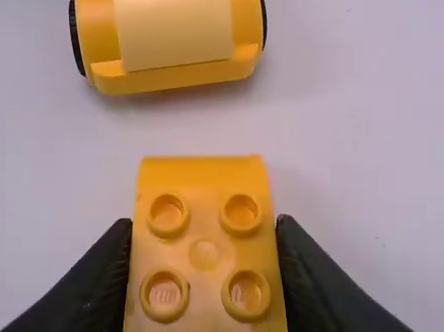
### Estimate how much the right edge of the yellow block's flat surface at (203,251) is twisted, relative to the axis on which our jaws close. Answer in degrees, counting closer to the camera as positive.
-1

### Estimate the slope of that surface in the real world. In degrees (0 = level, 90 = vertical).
2 degrees.

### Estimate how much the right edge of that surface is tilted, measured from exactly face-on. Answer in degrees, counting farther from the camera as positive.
1

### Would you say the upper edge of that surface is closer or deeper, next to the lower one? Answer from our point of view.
Deeper.

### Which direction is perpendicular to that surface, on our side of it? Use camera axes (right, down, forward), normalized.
x=0.05, y=-0.48, z=-0.87

